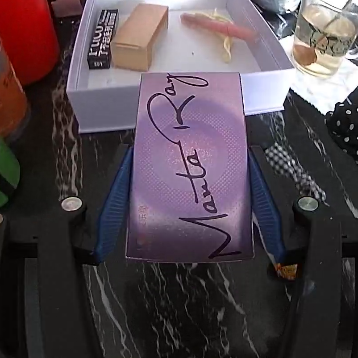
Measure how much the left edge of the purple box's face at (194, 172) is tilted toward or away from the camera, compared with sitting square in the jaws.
1 degree toward.
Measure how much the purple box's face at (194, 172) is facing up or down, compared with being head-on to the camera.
13 degrees up.
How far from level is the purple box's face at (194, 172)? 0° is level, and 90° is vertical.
13 degrees.
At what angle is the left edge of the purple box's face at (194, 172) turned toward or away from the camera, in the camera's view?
4 degrees toward.
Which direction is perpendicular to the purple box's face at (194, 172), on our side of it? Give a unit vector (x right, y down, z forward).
x=0.01, y=-0.21, z=-0.98
